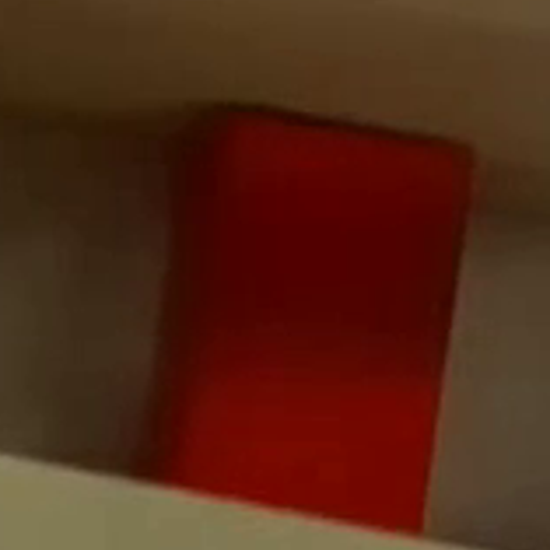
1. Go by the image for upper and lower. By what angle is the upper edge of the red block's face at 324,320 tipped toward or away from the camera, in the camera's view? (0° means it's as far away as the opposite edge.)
Away by 6 deg.
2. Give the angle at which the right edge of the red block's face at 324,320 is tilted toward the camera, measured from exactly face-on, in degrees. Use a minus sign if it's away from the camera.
-8
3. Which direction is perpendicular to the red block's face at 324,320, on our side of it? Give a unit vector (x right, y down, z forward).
x=0.12, y=-0.12, z=-0.99
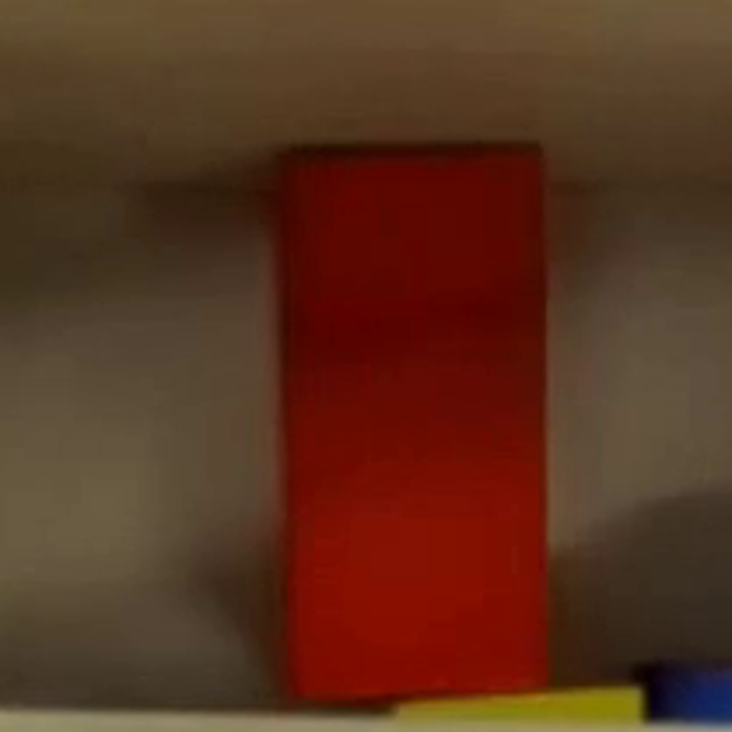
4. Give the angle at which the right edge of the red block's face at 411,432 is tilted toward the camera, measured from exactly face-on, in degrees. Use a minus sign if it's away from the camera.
1
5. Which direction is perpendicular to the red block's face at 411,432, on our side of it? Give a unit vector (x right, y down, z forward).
x=-0.03, y=-0.04, z=-1.00
